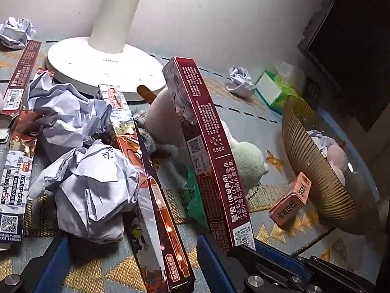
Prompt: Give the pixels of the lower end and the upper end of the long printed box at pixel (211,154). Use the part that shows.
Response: (235,254) and (175,57)

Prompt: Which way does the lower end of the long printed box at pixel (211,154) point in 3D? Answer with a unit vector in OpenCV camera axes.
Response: (0.29, 0.95, -0.14)

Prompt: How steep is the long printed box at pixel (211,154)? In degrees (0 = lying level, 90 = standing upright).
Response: 24°

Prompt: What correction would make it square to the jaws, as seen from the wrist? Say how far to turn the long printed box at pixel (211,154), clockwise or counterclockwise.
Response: turn it 16° CW

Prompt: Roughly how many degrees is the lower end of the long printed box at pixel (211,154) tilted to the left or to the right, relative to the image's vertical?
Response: 17° right

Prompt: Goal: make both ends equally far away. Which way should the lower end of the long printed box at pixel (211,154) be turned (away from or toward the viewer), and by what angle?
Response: turn it 6° away from the viewer

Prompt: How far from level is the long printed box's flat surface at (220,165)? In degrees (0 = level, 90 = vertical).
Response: 28°

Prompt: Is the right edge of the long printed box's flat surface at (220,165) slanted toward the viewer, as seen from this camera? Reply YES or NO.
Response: NO

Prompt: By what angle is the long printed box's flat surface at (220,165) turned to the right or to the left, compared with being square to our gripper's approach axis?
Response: 13° right

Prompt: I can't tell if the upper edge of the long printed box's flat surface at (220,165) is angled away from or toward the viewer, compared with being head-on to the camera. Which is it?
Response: away

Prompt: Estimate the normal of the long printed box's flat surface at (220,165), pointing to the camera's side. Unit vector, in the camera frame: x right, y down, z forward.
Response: (0.48, -0.28, -0.83)

